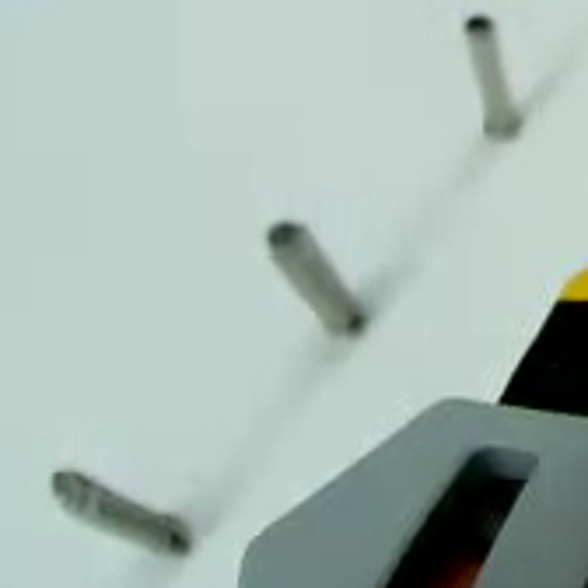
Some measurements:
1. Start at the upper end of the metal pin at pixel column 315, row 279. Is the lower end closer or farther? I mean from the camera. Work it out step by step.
Ends: lower column 357, row 332; upper column 275, row 224
Axis, upper to lower (right, down, forward): x=0.37, y=0.46, z=0.81
Result: farther
